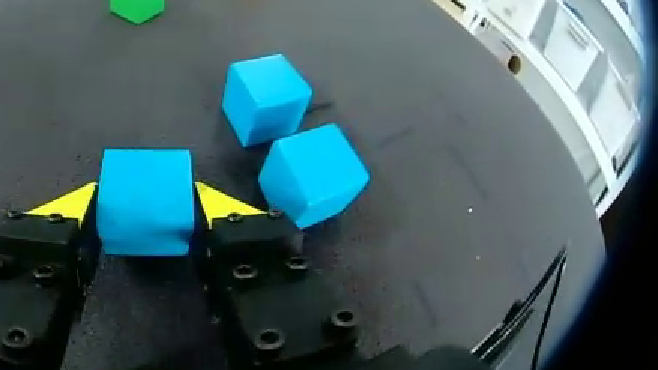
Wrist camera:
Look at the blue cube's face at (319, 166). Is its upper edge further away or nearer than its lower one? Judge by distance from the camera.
further away

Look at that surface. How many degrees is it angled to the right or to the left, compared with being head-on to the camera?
24 deg to the right

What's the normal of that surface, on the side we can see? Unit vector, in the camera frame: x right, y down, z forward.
[0.38, -0.46, -0.80]

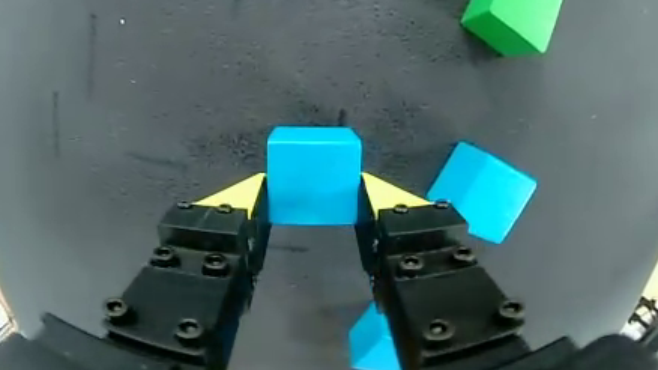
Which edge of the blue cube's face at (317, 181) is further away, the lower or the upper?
the lower edge

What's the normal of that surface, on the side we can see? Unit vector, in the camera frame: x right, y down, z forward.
[0.05, 0.38, -0.92]

